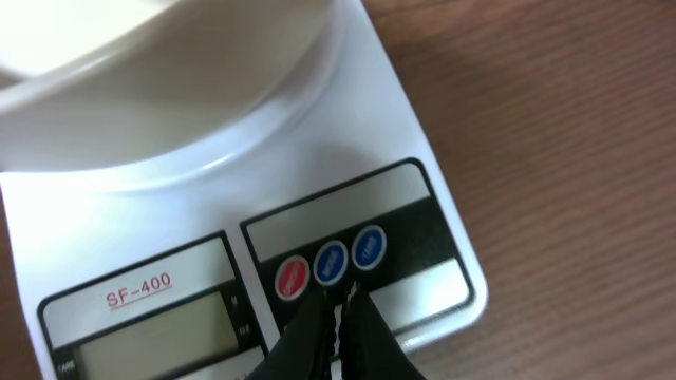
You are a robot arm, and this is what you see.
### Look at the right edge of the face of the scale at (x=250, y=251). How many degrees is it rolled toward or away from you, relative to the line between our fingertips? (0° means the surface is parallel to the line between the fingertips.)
0 degrees.

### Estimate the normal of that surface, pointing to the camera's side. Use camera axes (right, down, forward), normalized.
(0.00, -0.13, -0.99)

